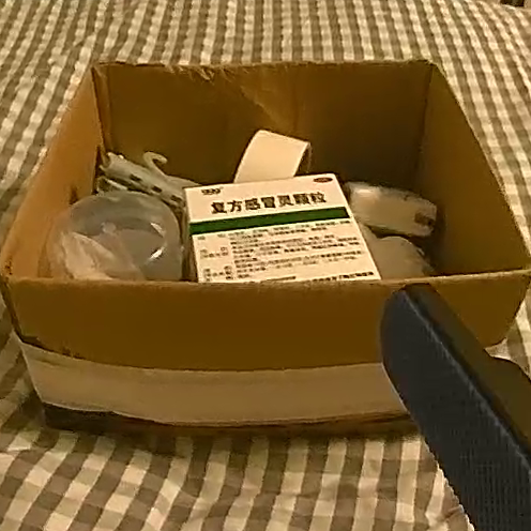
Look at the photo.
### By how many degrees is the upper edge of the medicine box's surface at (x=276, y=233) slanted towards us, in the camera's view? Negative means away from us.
-48

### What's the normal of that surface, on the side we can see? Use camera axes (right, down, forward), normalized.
(0.05, -0.71, -0.70)

